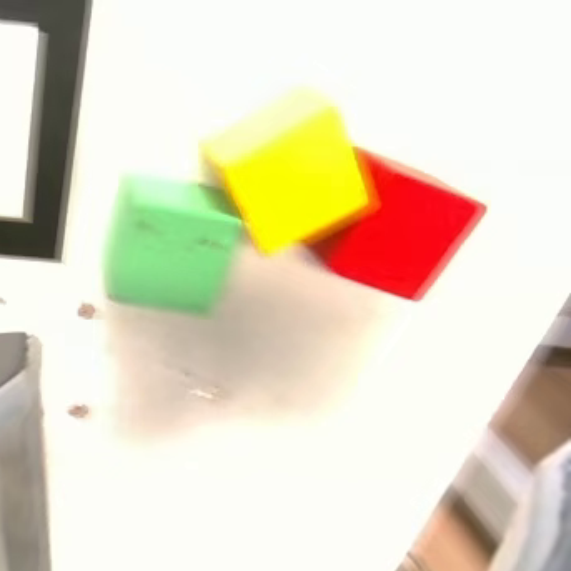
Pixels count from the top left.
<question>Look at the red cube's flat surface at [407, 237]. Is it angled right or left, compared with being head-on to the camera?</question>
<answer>Right</answer>
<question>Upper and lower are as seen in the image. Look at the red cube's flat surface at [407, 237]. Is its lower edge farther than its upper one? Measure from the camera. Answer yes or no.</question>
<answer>Yes</answer>
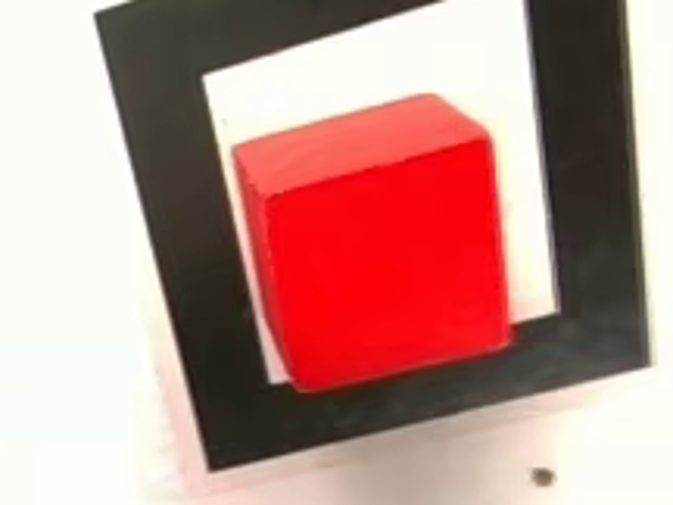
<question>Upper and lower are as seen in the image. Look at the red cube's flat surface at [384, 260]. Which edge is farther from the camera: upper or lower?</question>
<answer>Lower</answer>
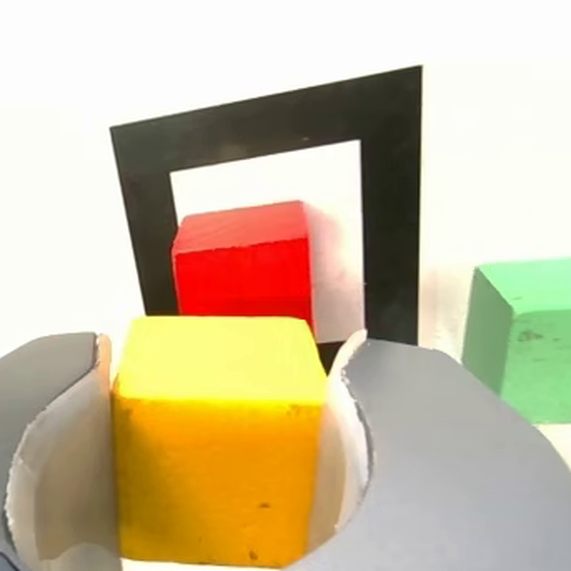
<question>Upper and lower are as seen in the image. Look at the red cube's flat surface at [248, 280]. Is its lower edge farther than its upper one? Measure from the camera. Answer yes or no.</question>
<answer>Yes</answer>
